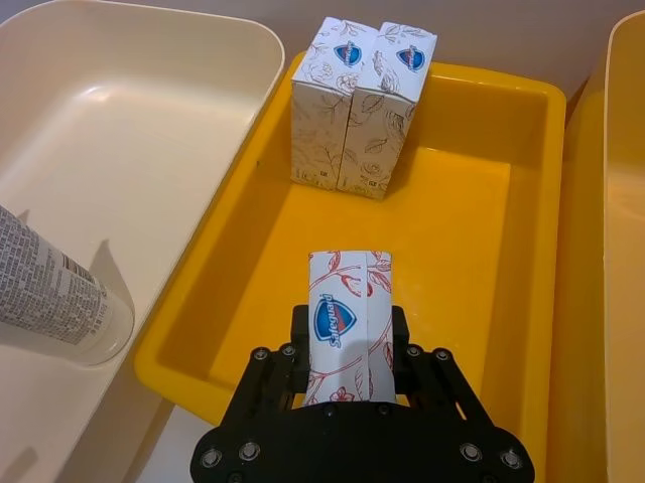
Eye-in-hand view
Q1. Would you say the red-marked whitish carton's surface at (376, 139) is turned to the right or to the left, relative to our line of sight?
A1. Left

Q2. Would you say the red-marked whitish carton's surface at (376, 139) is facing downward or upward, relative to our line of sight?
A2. Down

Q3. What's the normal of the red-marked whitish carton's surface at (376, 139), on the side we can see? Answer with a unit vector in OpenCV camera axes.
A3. x=-0.29, y=0.84, z=-0.45

